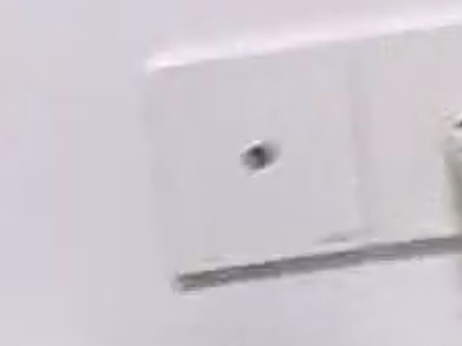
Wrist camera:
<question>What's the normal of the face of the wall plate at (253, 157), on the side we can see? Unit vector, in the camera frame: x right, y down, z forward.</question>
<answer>[-0.16, 0.08, -0.98]</answer>
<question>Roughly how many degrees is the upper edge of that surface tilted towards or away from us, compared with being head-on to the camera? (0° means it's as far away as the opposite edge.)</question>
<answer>4 deg towards</answer>
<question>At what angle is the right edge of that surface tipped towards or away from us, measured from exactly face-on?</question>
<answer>8 deg towards</answer>
